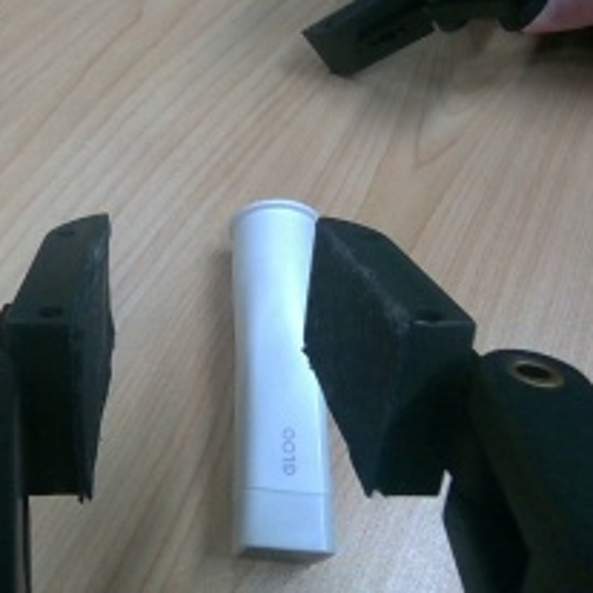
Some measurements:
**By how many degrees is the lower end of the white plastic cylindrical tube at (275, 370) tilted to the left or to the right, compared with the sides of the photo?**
Right by 5°

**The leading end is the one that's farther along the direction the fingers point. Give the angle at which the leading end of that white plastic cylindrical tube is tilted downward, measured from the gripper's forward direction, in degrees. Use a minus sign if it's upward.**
-39

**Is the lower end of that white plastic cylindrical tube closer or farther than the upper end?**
Closer

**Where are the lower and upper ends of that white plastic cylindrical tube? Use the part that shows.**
(289, 557) and (261, 201)

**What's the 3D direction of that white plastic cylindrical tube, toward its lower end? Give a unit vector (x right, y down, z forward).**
x=0.09, y=0.88, z=-0.46

